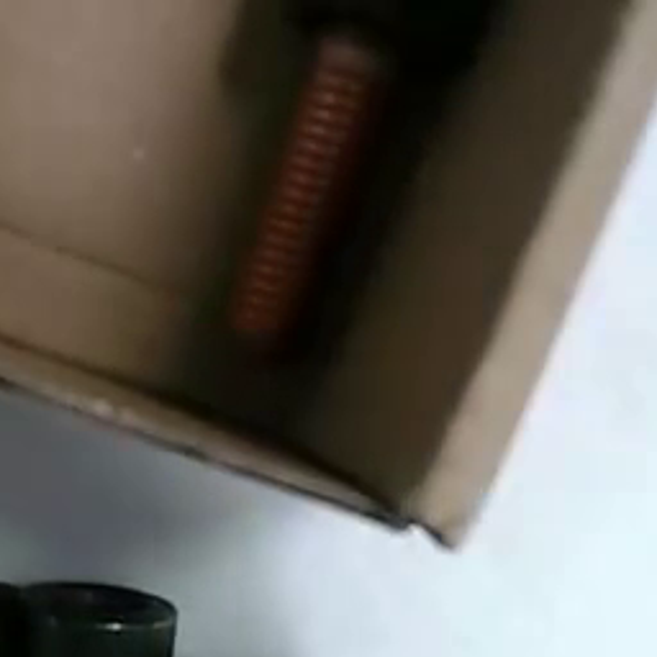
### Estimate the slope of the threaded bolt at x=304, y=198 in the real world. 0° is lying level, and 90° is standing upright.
7 degrees.

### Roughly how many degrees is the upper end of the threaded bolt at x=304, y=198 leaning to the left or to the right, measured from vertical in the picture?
20 degrees to the right.

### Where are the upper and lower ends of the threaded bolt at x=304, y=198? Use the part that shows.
x=365, y=36 and x=250, y=345

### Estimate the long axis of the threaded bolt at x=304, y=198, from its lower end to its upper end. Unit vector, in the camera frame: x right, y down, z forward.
[0.37, -0.93, -0.05]

